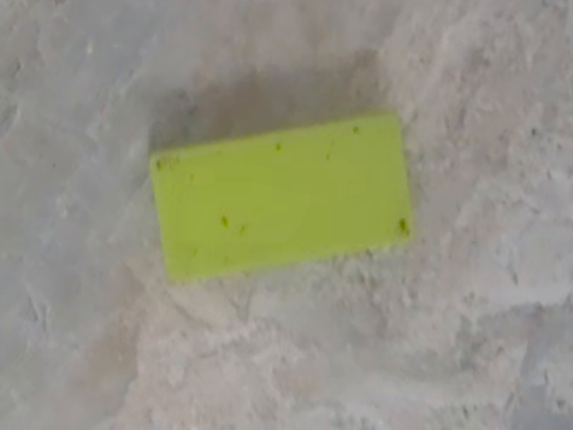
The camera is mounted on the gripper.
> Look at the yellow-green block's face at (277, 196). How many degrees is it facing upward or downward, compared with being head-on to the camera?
6 deg down
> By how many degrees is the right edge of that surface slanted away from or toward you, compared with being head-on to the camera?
8 deg away
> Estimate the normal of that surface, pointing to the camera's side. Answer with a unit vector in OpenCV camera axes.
x=0.15, y=0.13, z=-0.98
